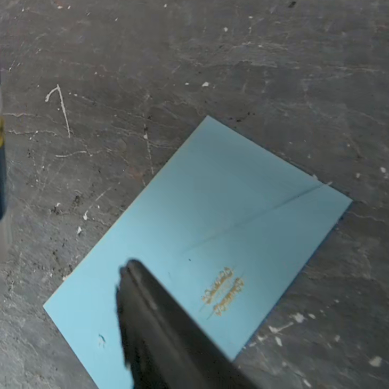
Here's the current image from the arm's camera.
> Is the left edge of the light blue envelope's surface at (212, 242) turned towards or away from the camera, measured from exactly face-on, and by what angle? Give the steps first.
Normal (right, down, forward): [0.00, -0.36, -0.93]
Result: 2 deg towards the camera
